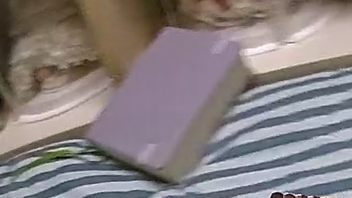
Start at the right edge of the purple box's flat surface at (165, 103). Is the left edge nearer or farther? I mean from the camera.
Farther

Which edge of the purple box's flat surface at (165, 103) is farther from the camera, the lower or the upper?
Upper

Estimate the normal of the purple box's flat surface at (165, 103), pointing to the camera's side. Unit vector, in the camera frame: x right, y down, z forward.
[-0.36, -0.57, -0.73]

